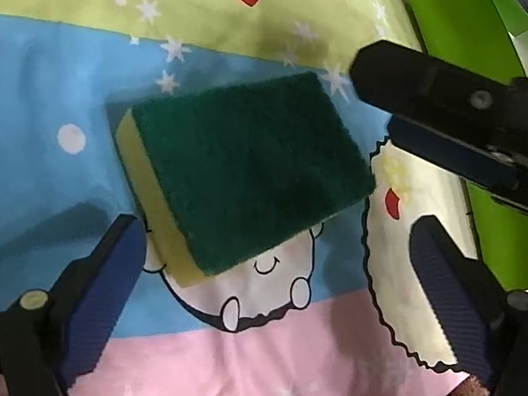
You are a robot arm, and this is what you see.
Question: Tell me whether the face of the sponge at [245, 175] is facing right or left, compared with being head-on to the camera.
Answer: Right.

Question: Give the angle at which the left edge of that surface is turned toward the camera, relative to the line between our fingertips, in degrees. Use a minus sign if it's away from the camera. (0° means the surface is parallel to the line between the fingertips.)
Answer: 31

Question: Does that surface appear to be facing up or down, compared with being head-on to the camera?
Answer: Up.

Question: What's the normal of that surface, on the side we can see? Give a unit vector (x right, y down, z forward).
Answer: x=0.49, y=-0.29, z=-0.82

